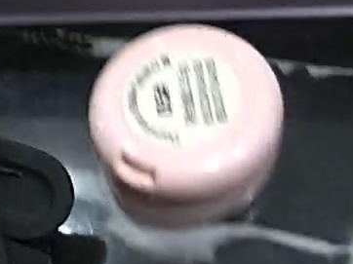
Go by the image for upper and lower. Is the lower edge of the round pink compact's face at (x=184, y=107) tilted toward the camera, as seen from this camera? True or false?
true

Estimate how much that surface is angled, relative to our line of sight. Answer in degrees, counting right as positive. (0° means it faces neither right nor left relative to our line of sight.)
-4

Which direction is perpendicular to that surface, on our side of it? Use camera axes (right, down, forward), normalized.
[-0.06, -0.51, -0.86]

